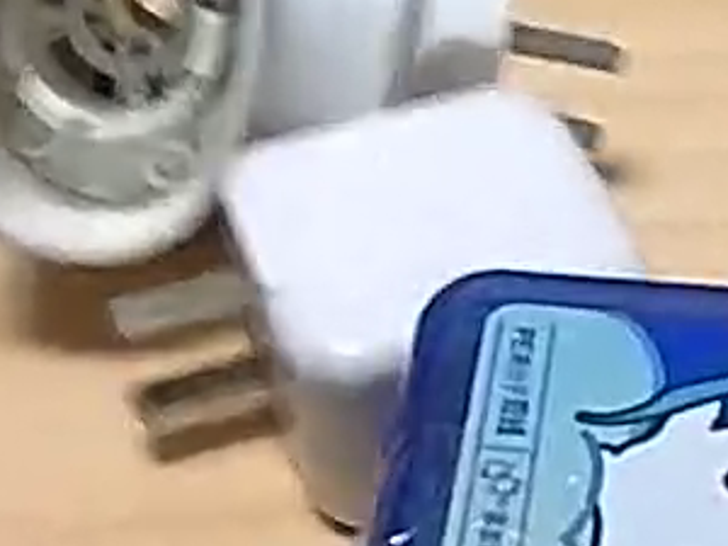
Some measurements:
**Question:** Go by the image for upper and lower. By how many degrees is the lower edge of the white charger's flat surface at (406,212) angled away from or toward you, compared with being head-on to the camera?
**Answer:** 45° toward.

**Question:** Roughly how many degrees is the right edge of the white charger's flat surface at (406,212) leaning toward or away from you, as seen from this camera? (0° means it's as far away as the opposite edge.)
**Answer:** 7° toward.

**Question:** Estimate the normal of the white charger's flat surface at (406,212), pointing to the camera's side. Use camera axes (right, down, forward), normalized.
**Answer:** x=-0.11, y=-0.68, z=-0.72

